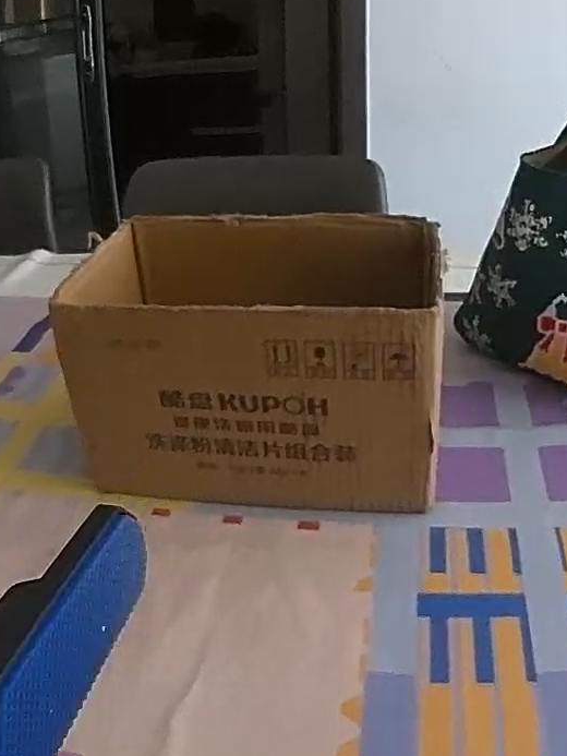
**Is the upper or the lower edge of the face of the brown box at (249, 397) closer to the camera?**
The upper edge.

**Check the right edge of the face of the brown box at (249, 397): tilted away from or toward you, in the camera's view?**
Toward me.

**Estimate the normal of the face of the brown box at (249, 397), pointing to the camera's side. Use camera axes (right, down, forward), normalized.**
[-0.18, 0.56, -0.81]

